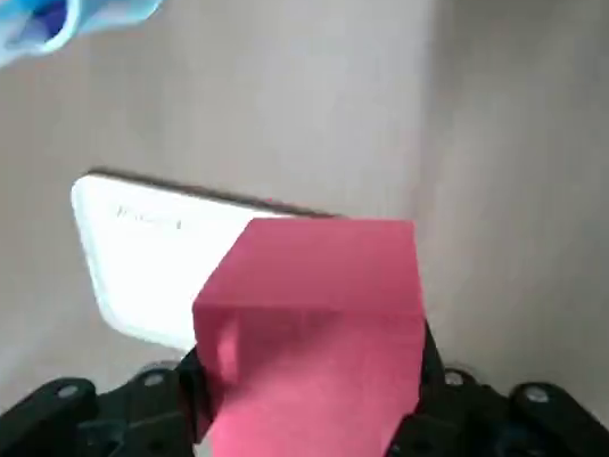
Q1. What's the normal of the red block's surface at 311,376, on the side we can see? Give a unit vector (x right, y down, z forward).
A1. (-0.13, 0.40, -0.91)

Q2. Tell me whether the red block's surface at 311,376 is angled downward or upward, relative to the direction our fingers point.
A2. down

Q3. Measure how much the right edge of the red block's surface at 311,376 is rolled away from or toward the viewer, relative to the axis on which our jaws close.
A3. toward by 1°

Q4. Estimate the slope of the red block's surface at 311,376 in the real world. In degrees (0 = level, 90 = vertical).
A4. 14°

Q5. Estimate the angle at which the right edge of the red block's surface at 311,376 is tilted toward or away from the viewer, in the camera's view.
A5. toward by 8°

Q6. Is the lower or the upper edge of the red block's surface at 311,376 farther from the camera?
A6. lower

